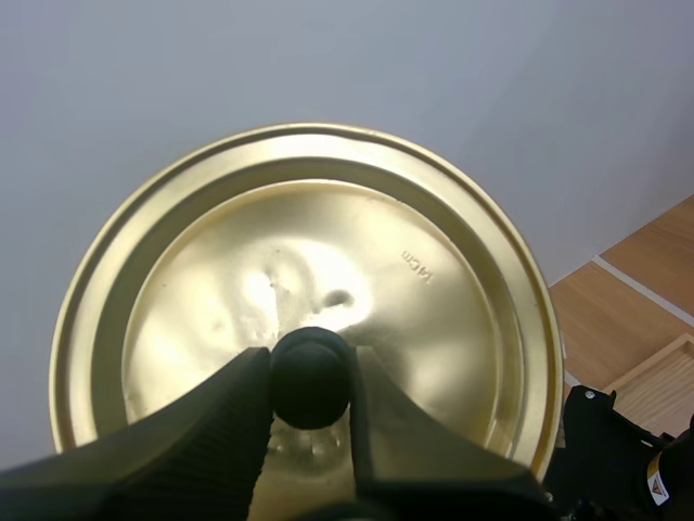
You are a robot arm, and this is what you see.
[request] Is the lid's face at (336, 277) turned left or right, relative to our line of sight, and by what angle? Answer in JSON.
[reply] {"direction": "left", "degrees": 3}
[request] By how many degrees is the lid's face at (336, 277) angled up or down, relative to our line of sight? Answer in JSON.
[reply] {"direction": "up", "degrees": 3}
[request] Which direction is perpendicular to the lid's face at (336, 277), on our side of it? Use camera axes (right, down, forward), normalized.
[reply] (-0.02, -0.10, -0.99)
